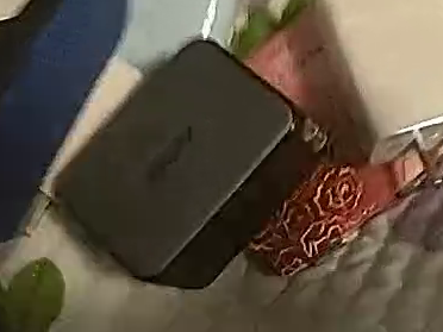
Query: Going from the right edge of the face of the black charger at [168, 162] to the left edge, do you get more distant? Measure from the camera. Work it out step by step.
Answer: Normal (right, down, forward): (-0.30, -0.14, -0.94)
Result: yes
